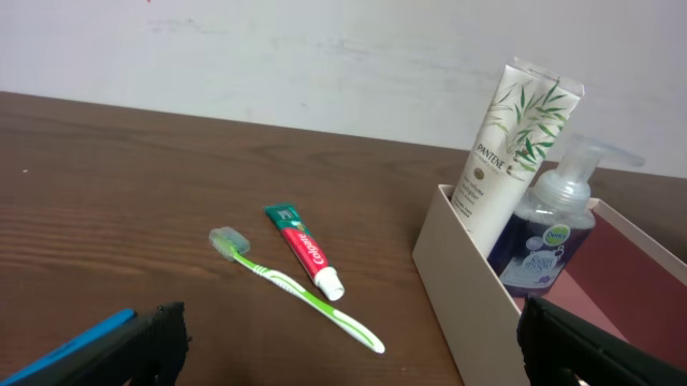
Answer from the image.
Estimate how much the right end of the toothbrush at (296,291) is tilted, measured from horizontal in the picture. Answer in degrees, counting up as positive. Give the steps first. Ends: right (386,348); left (209,234)
Result: -33
